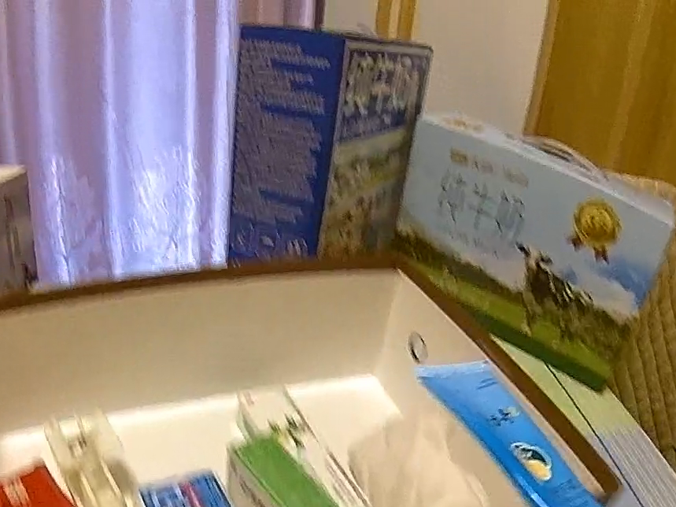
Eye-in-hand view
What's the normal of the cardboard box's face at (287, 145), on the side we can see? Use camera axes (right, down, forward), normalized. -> x=-0.41, y=0.31, z=-0.86
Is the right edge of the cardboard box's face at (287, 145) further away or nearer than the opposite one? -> Nearer
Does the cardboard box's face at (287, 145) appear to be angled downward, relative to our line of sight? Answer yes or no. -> Yes
